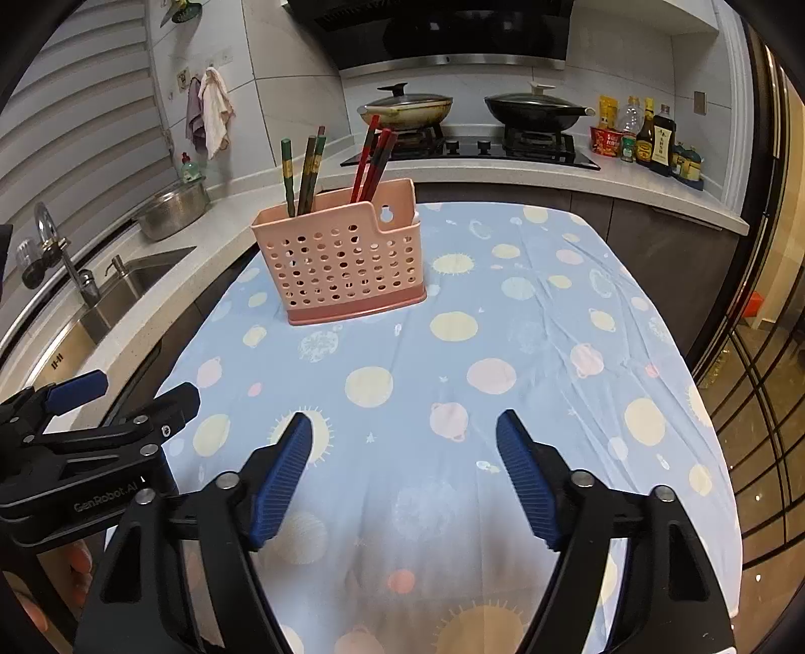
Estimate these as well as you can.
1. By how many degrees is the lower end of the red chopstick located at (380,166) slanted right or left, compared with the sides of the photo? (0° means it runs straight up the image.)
23 degrees left
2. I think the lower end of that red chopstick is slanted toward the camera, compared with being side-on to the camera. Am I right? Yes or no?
no
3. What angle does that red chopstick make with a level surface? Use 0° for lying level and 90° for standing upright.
60 degrees
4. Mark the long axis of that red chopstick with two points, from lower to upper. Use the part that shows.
(366,200) and (395,132)
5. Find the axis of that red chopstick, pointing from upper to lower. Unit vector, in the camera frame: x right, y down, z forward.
[-0.39, 0.66, 0.65]
